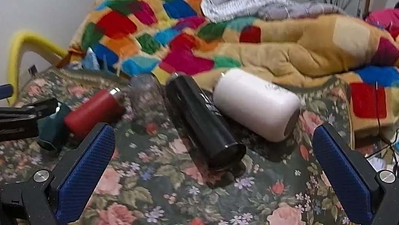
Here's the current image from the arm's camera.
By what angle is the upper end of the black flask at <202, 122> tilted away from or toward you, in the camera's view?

away by 42°

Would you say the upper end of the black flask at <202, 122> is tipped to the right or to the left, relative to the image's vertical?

left

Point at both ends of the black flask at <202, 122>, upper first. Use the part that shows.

<171, 78> and <234, 165>

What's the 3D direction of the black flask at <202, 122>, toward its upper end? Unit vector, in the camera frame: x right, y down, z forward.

[-0.44, -0.61, 0.67]

